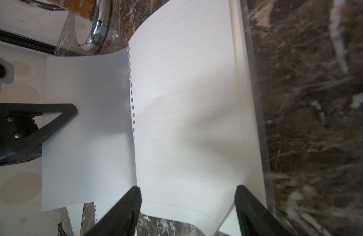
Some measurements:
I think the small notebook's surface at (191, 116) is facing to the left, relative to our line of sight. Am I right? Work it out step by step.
Normal (right, down, forward): (-0.60, 0.04, -0.80)
Result: yes
